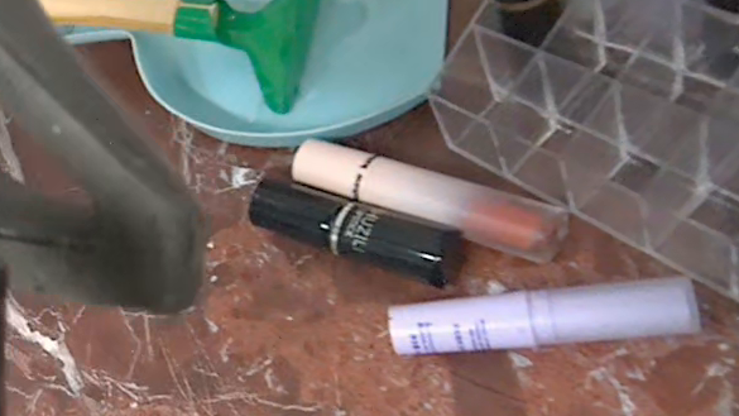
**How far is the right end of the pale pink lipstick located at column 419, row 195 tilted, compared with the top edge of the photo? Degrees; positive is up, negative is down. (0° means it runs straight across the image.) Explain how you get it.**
Ends: right column 562, row 241; left column 294, row 154
Result: -18

